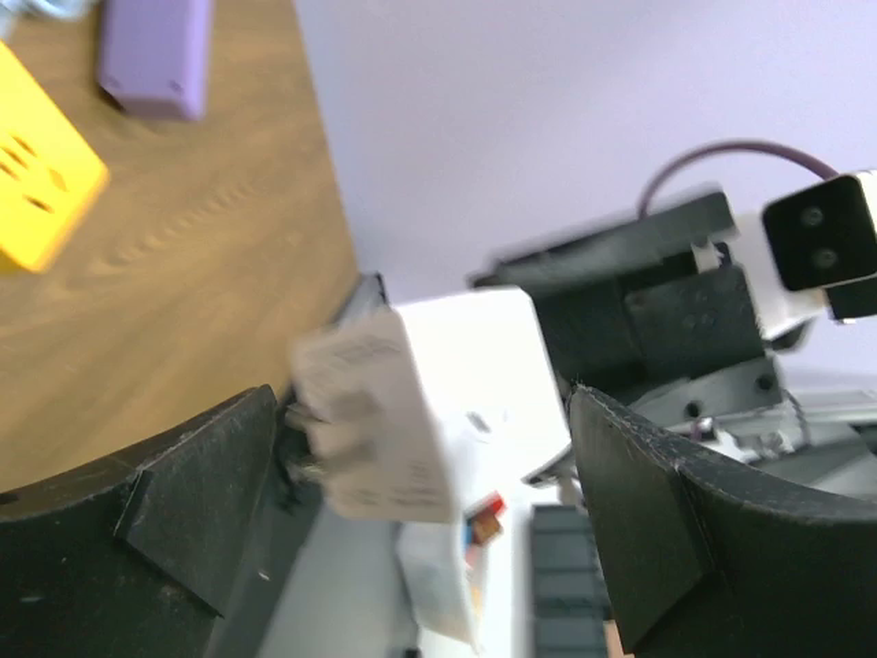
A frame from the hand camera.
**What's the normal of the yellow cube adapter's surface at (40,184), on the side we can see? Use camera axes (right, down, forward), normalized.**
(0.98, -0.08, -0.18)

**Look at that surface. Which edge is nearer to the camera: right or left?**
Left

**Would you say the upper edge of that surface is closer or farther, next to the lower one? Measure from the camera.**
Farther

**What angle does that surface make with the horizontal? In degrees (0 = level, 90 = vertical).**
1 degree

